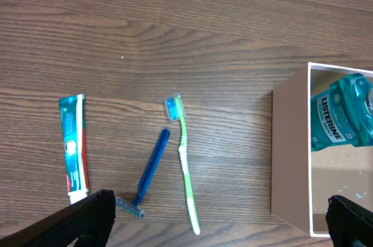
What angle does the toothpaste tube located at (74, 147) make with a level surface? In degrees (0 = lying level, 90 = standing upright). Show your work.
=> Ends: upper (69, 94); lower (79, 202)
Axis, lower to upper (right, down, forward): x=-0.19, y=-0.95, z=0.23
Up: x=0.03, y=-0.18, z=-0.98
Result: 3°
